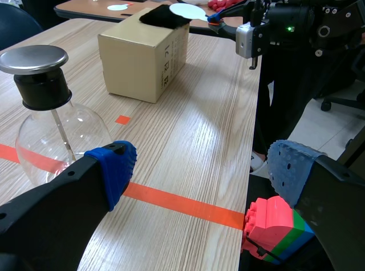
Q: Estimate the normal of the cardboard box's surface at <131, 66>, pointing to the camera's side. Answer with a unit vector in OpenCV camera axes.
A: [-0.30, 0.65, -0.70]
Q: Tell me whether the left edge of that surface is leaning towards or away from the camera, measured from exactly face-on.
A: away
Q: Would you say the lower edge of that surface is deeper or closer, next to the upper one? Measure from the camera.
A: deeper
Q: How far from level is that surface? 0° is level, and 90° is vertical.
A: 90°
